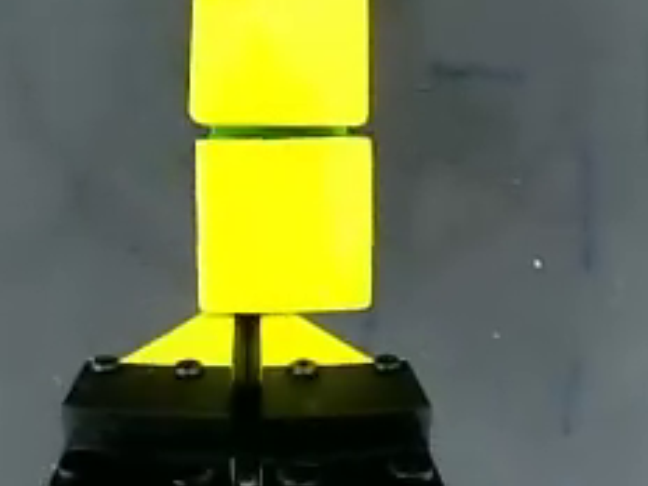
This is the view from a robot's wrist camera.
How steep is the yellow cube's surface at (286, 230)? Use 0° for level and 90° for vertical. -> 1°
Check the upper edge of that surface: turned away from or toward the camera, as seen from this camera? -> Toward
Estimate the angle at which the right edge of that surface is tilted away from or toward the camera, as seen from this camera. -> Away by 4°
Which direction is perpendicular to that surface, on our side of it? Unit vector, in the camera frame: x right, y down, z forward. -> x=0.13, y=0.19, z=-0.97
